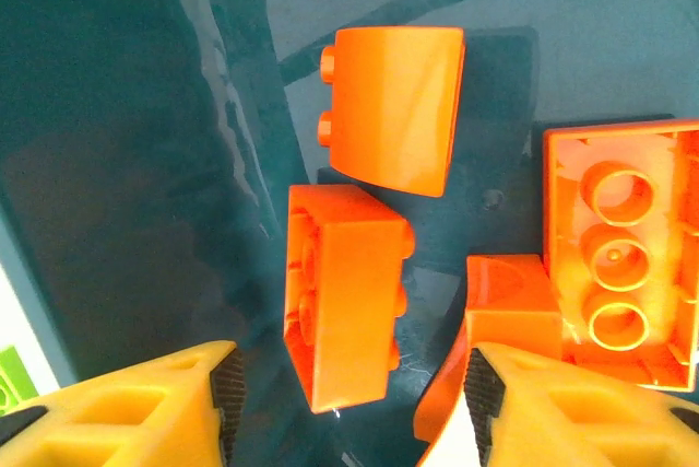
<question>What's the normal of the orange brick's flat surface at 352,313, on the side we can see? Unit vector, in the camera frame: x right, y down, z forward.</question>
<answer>[0.19, 0.33, -0.92]</answer>
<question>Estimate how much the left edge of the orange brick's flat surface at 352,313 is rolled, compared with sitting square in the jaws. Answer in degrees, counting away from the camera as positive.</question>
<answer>-12</answer>
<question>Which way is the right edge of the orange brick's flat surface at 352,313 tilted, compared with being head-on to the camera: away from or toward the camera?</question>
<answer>away</answer>
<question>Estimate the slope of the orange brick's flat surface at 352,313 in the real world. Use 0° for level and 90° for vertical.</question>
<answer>26°</answer>
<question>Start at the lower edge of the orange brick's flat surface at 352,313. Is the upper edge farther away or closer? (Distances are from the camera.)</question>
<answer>closer</answer>
